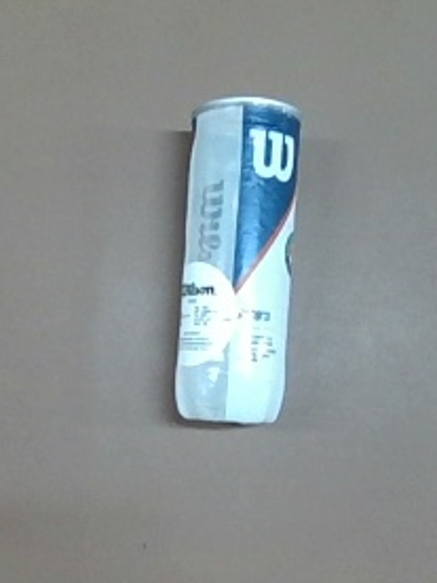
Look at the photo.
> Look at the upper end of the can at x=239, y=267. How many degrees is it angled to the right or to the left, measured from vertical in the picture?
5 degrees right
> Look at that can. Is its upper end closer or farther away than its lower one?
farther away
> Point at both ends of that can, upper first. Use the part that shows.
x=252, y=99 and x=226, y=422
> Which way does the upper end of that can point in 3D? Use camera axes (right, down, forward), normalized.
x=0.07, y=-0.99, z=0.12
